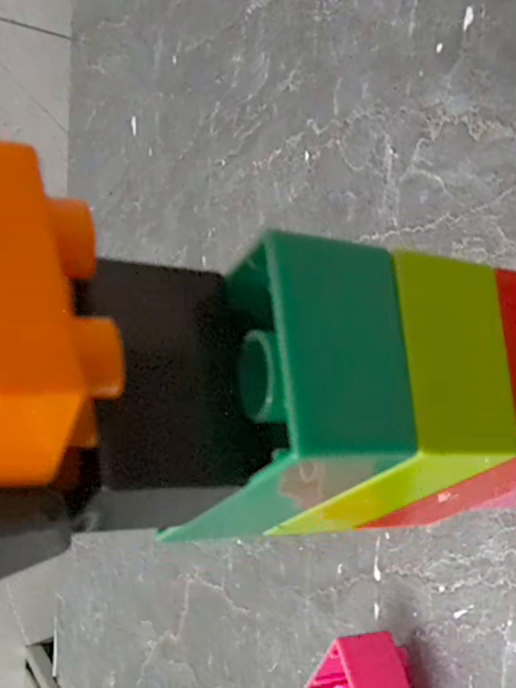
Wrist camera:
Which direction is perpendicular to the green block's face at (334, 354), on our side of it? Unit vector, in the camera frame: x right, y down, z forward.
x=0.30, y=-0.32, z=-0.90
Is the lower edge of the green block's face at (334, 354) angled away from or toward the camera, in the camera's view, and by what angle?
toward the camera by 20 degrees
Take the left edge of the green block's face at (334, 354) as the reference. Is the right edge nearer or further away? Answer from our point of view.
further away
